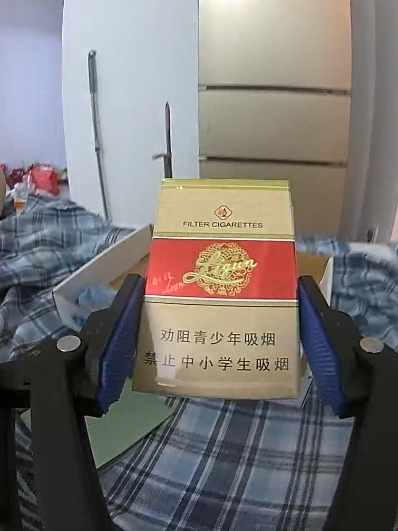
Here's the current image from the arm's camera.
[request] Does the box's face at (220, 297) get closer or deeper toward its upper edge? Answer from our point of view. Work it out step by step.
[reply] Normal (right, down, forward): [-0.10, -0.36, -0.93]
Result: Deeper
